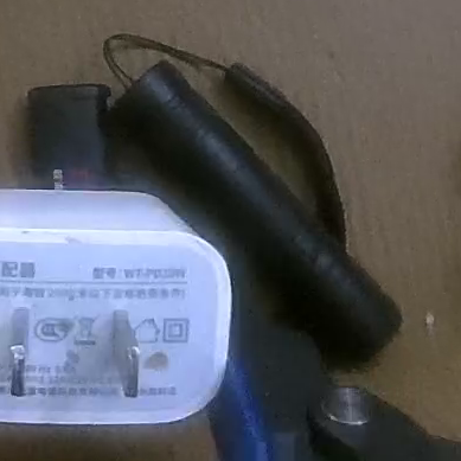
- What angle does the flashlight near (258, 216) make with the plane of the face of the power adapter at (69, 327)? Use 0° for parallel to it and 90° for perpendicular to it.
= 3°
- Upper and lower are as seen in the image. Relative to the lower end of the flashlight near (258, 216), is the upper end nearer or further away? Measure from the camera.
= Nearer
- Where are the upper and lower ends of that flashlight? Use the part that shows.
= (132, 81) and (381, 351)
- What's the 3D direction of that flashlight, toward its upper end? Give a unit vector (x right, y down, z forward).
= (-0.67, -0.73, -0.13)
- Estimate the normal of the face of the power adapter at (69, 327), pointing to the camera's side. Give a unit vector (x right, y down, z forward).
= (0.28, -0.01, -0.96)
